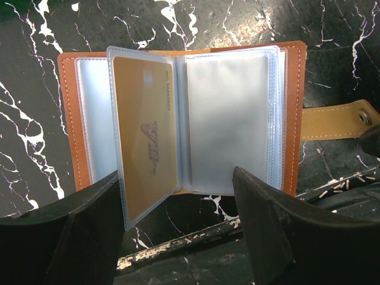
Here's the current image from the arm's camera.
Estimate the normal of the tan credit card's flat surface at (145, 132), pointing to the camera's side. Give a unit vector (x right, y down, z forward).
x=0.89, y=0.09, z=-0.44
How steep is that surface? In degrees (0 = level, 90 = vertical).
73°
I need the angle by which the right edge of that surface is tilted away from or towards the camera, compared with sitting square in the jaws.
away from the camera by 62°
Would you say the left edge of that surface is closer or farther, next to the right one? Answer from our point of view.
closer
